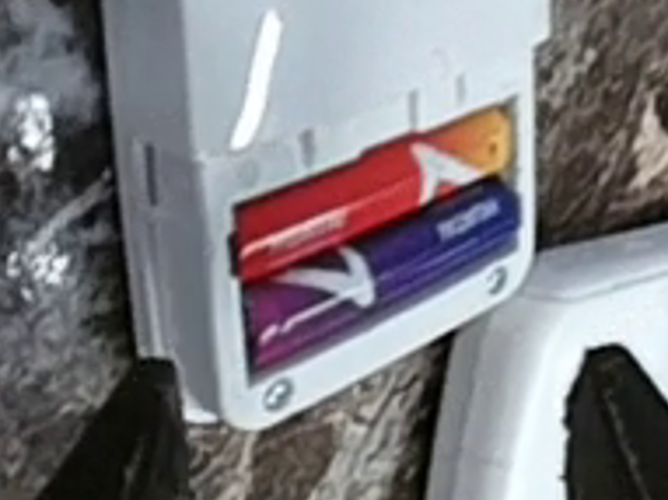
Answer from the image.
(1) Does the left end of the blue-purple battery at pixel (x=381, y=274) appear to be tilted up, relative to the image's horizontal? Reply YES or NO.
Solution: NO
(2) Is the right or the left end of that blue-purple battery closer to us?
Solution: Left.
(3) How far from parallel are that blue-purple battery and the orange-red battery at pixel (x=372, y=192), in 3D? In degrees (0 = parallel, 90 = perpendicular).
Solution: 1 degree.
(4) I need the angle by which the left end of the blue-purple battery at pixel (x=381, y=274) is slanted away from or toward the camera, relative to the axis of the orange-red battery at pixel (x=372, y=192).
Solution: 0 degrees.
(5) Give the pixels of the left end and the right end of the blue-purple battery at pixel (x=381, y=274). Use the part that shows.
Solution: (x=240, y=339) and (x=520, y=205)
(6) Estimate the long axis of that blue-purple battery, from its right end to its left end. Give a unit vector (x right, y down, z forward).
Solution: (-0.73, 0.32, -0.60)
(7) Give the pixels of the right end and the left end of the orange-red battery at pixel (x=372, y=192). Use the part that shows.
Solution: (x=514, y=129) and (x=227, y=251)
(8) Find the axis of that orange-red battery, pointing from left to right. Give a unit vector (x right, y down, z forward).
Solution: (0.73, -0.33, 0.60)
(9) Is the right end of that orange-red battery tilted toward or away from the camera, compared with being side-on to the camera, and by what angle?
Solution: Away by 40 degrees.
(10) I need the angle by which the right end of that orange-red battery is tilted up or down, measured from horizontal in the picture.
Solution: Up by 23 degrees.
